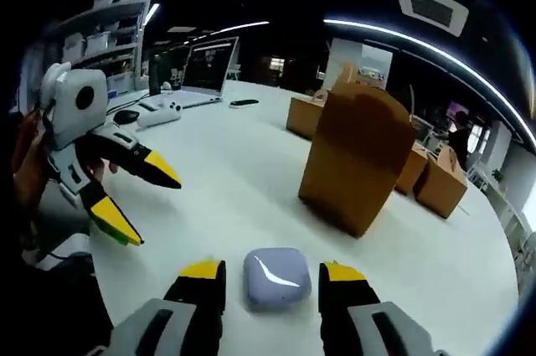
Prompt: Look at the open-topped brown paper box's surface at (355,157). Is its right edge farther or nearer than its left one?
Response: nearer

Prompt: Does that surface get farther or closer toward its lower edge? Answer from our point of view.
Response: farther

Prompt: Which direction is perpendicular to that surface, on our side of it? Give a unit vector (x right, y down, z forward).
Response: [-0.70, 0.29, -0.65]

